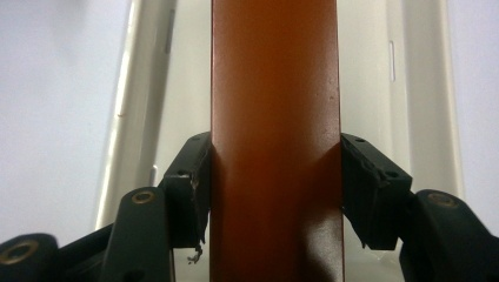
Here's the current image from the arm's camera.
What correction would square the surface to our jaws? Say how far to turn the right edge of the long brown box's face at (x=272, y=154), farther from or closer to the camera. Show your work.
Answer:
Normal (right, down, forward): x=0.01, y=-0.08, z=-1.00
Line between the fingertips: x=1.00, y=0.01, z=0.01
Result: 0 deg.
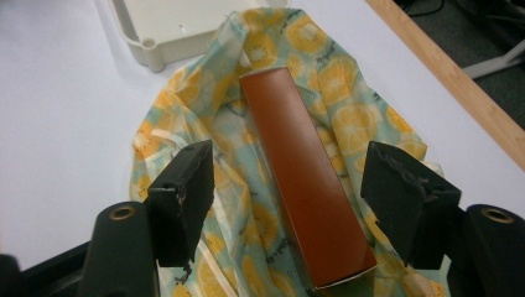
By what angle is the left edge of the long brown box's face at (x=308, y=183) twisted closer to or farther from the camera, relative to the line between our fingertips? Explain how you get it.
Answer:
Normal (right, down, forward): x=0.08, y=-0.43, z=-0.90
Line between the fingertips: x=1.00, y=0.01, z=0.01
Result: Closer by 4 deg.
